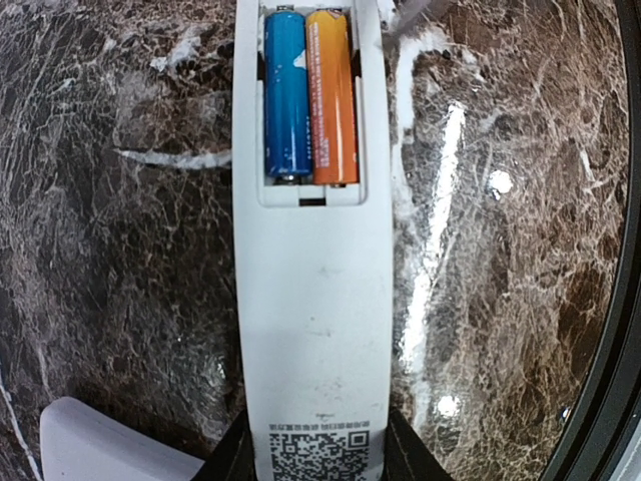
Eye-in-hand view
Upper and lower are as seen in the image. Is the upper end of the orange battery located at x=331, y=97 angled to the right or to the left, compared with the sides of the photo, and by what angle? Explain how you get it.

Ends: upper x=324, y=10; lower x=338, y=184
Result: 5° to the left.

